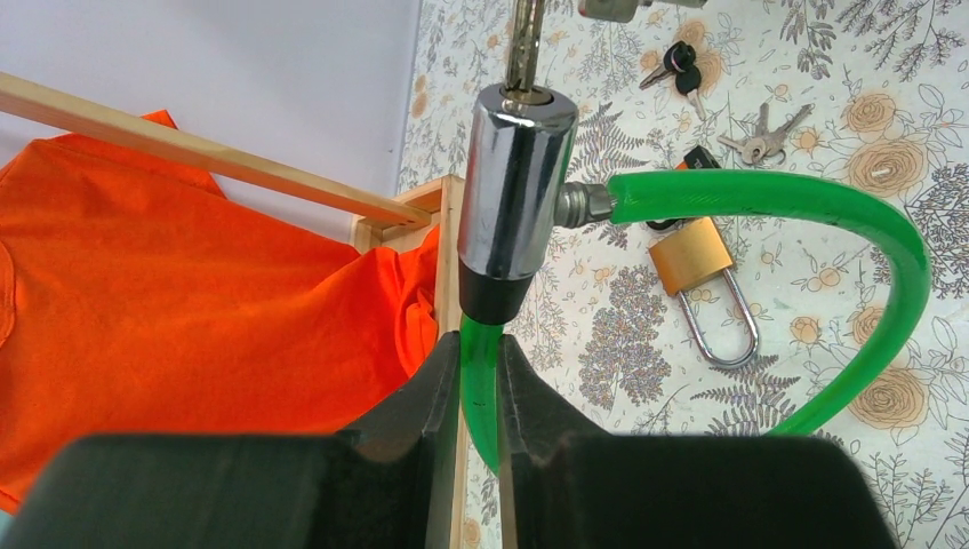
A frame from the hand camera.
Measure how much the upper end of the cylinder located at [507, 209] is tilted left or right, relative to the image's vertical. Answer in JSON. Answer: {"direction": "right", "degrees": 10}
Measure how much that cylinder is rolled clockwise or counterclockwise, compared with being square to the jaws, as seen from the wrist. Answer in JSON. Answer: {"direction": "clockwise", "degrees": 7}
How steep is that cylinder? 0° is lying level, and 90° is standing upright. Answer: 29°
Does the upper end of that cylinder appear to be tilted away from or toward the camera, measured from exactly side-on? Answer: toward
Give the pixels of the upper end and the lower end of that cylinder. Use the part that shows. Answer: [528, 86] and [487, 324]
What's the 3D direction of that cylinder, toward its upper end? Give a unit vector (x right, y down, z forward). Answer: x=0.12, y=-0.75, z=-0.65
